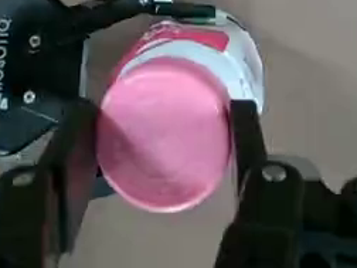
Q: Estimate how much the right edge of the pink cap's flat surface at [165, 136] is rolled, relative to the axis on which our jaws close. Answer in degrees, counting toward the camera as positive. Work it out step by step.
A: Normal (right, down, forward): x=-0.06, y=0.22, z=-0.97
Line between the fingertips: x=1.00, y=0.00, z=-0.04
Result: 2
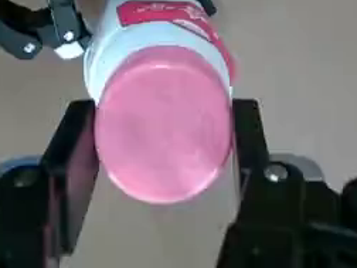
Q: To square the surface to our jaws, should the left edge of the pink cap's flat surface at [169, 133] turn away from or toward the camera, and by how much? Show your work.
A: Normal (right, down, forward): x=0.04, y=0.24, z=-0.97
Line between the fingertips: x=1.00, y=0.00, z=-0.04
Result: Turn it 5 deg away from the camera.
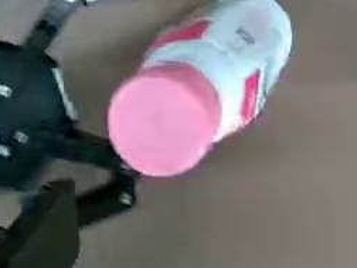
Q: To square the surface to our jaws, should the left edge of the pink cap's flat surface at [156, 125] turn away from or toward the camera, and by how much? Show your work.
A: Normal (right, down, forward): x=-0.27, y=0.26, z=-0.93
Line between the fingertips: x=0.99, y=0.01, z=-0.17
Result: Turn it 6 deg toward the camera.
